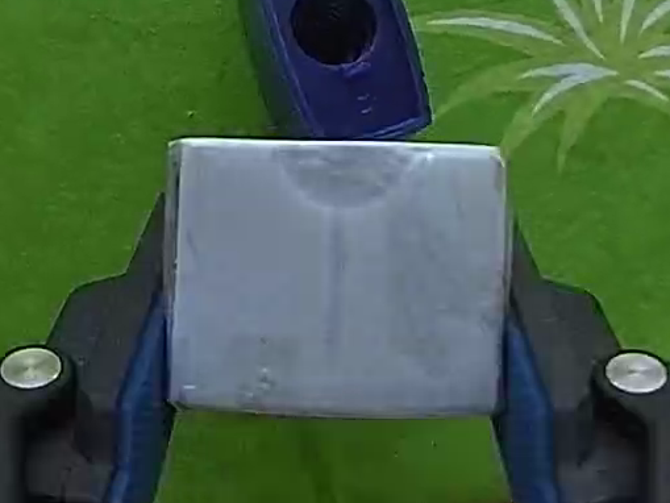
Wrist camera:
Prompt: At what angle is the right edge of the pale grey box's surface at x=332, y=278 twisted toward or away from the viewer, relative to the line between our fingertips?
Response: 2° away

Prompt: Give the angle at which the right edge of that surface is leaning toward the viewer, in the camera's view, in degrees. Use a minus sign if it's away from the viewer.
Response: -3

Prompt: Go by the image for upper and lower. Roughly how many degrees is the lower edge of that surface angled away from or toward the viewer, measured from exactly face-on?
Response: 5° away

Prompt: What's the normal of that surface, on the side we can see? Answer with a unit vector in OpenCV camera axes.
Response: [0.06, 0.06, -1.00]

